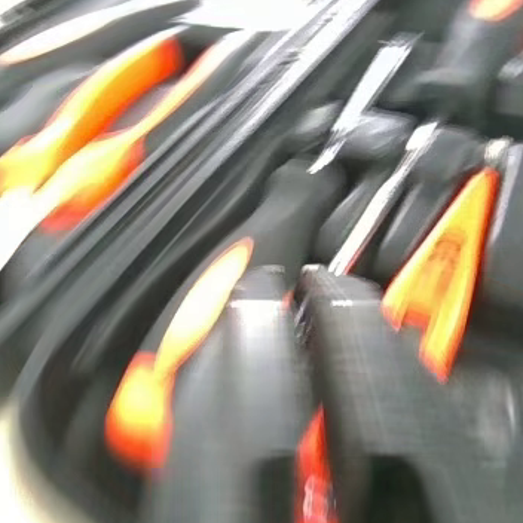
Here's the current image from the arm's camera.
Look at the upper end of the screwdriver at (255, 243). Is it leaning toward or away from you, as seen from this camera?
Away from me.
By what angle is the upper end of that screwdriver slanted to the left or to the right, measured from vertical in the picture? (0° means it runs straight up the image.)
38° to the right.
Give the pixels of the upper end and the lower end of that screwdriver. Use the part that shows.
(415, 39) and (98, 442)
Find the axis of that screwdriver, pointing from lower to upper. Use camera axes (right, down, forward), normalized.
x=0.48, y=-0.64, z=0.59
